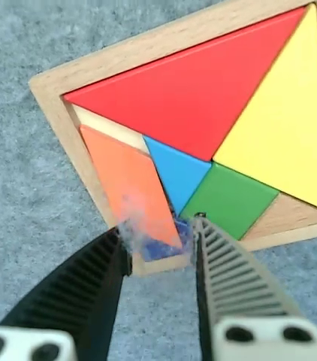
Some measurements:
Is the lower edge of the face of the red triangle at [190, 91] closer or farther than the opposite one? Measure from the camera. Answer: farther
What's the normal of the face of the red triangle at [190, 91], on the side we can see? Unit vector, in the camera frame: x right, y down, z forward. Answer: [-0.04, 0.52, -0.85]
